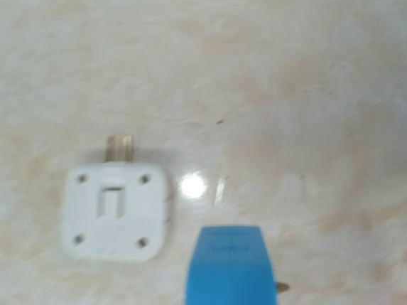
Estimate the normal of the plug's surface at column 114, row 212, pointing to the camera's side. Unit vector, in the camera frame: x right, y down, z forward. [-0.17, -0.19, -0.97]
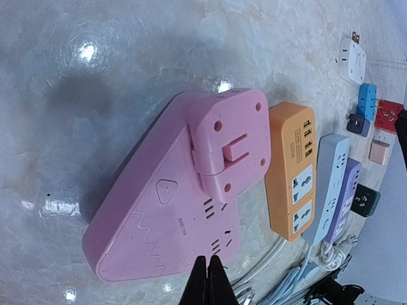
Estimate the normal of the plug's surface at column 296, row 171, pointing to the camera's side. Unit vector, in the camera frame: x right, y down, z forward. [0.50, 0.29, -0.82]
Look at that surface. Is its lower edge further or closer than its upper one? Further
